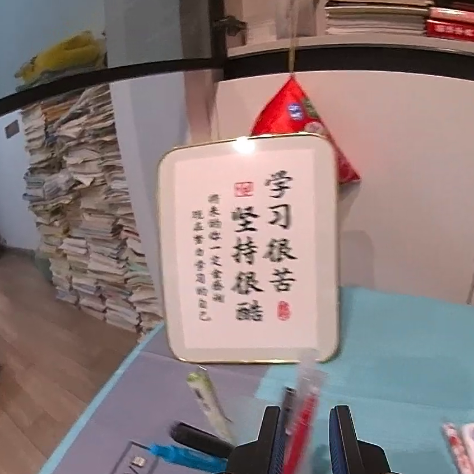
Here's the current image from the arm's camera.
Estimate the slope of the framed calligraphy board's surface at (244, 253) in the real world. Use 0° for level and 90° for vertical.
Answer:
64 degrees
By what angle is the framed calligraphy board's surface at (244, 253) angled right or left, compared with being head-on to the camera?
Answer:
Left by 12 degrees
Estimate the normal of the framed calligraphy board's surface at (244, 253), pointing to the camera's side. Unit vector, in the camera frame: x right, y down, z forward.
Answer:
(-0.24, -0.01, -0.97)
